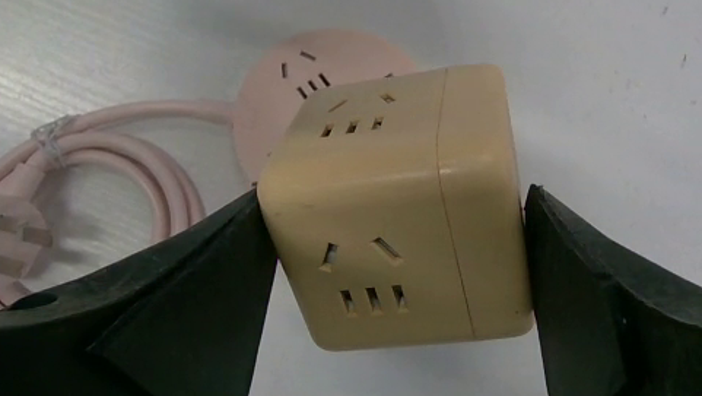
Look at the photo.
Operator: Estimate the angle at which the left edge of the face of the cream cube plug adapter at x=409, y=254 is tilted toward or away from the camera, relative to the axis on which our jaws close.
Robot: 3 deg away from the camera
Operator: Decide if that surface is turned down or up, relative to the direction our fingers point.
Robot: up
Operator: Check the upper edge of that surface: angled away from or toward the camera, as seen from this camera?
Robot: toward the camera
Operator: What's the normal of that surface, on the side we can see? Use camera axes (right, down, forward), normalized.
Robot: x=-0.17, y=0.54, z=-0.82
